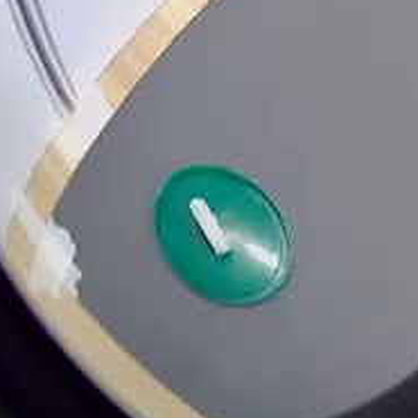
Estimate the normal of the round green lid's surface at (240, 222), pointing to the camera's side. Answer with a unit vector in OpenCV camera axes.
x=-0.19, y=-0.37, z=-0.91
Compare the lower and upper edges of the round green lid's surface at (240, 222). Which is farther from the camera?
Upper.
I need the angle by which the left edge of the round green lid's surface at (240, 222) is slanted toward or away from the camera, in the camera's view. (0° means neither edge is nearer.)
Away by 9°.
